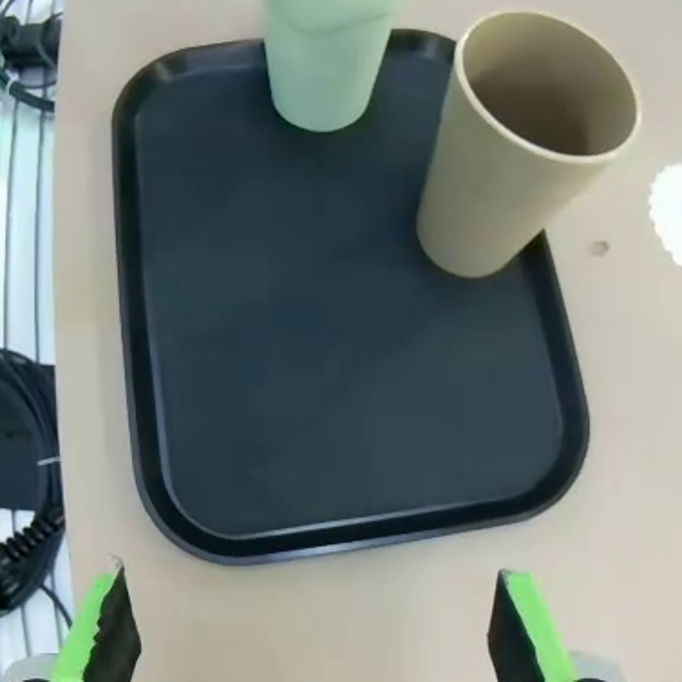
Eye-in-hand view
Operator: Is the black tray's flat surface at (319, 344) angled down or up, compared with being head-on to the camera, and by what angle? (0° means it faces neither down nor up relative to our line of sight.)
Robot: 16 degrees up
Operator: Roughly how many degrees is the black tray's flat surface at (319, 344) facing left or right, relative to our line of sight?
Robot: 3 degrees right
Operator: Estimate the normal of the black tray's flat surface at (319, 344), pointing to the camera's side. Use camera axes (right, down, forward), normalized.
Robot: (0.08, -0.28, -0.96)
